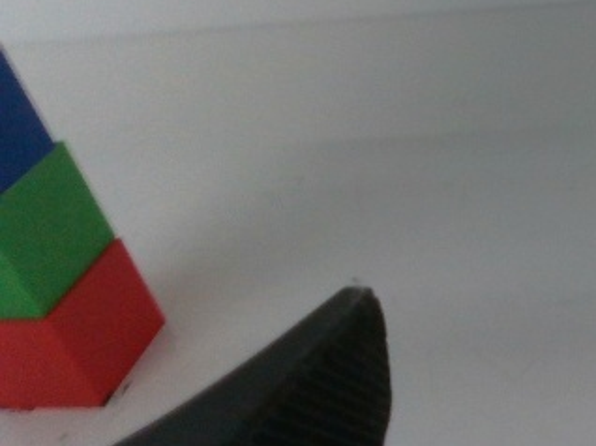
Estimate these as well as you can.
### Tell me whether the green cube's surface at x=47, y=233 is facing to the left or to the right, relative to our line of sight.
To the right

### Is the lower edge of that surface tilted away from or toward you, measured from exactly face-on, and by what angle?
2° away from me

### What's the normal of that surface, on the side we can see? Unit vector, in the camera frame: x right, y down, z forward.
[0.87, 0.01, -0.50]

